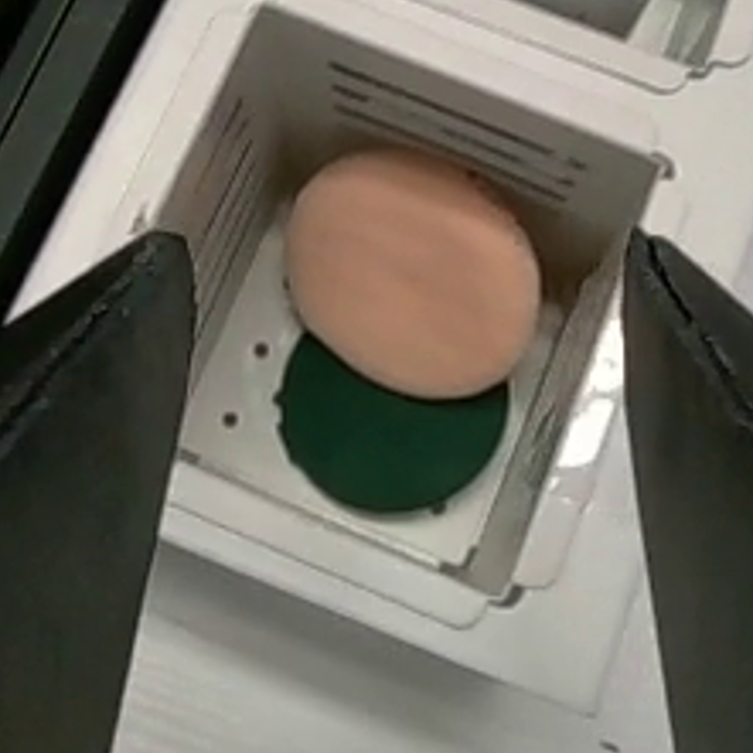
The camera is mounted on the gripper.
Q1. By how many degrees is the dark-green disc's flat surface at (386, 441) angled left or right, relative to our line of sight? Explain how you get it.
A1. Normal (right, down, forward): [-0.09, -0.09, -0.99]
Result: 5° left

